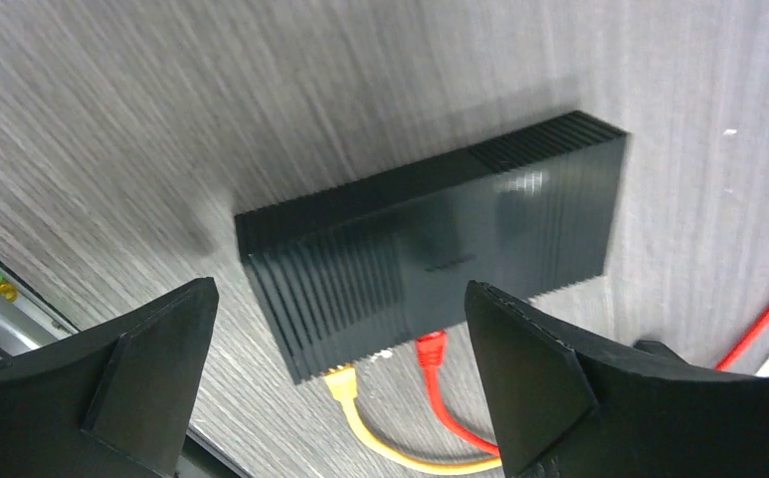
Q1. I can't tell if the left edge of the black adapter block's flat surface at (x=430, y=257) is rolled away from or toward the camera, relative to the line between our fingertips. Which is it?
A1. Toward the camera

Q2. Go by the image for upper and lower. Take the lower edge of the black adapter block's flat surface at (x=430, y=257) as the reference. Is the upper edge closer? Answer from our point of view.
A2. Yes

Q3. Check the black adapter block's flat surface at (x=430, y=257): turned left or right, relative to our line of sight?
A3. Right

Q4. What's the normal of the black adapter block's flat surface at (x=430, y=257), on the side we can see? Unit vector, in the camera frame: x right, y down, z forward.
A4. x=0.32, y=0.50, z=-0.80

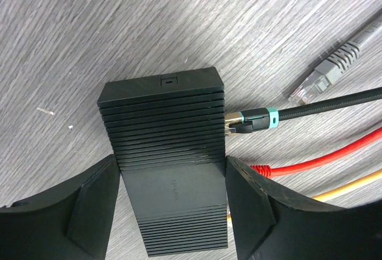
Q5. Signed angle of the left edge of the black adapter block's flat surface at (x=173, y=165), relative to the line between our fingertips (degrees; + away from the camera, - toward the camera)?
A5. -1

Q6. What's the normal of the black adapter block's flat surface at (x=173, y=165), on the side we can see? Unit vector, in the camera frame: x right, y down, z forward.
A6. x=0.09, y=0.50, z=-0.86

